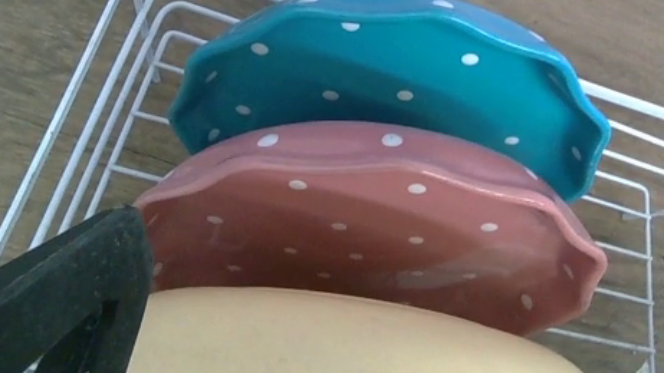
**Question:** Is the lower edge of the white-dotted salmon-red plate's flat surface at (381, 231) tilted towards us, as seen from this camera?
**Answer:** No.

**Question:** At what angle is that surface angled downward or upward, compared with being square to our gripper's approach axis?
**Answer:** 20° down.

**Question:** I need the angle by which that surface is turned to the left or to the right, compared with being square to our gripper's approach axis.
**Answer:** 2° left.

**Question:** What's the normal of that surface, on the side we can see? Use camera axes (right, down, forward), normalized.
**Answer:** x=-0.11, y=0.87, z=-0.49

